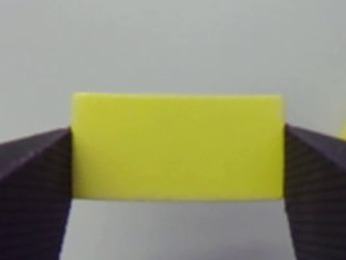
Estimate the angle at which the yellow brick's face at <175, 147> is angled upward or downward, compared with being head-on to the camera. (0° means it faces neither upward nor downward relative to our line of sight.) downward by 5 degrees
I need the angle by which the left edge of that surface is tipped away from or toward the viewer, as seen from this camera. 0 degrees
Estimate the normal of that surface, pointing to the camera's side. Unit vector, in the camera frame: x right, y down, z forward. [0.00, 0.06, -1.00]
